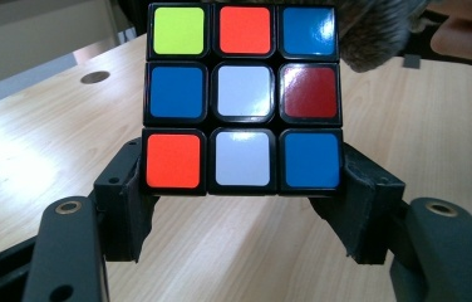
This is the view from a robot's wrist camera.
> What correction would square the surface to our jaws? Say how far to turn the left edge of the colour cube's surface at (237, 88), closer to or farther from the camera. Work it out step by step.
Normal (right, down, forward): x=0.10, y=-0.10, z=-0.99
Line between the fingertips: x=0.99, y=0.01, z=0.11
Result: turn it 1° closer to the camera
